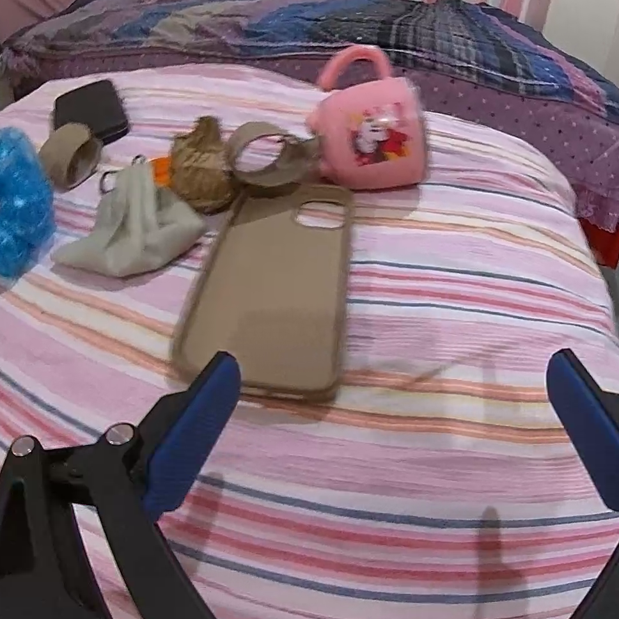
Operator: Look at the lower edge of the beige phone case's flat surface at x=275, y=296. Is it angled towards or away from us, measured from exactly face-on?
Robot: Towards us
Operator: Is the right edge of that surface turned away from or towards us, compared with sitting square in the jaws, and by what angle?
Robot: 8 degrees away from us
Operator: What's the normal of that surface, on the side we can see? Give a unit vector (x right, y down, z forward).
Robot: (0.01, -0.67, -0.74)
